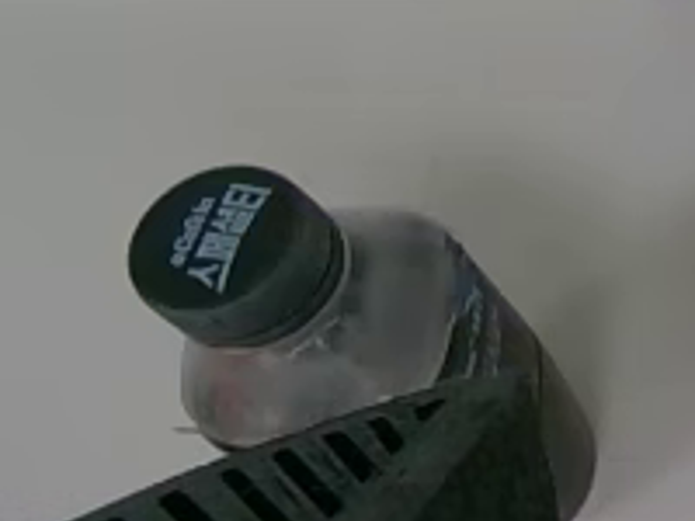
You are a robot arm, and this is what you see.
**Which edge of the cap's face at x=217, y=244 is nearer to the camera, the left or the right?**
right

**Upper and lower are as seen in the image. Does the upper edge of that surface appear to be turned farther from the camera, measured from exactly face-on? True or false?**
true

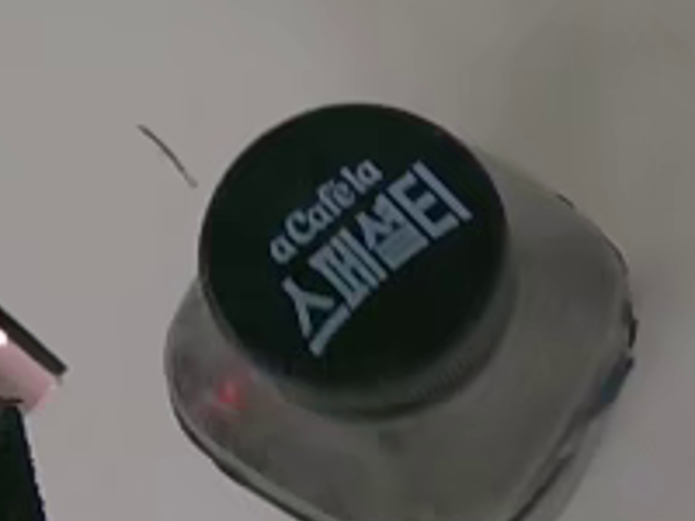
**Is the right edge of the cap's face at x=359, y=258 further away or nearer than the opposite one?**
nearer

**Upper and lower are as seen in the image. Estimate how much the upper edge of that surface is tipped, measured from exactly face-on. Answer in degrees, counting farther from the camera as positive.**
16

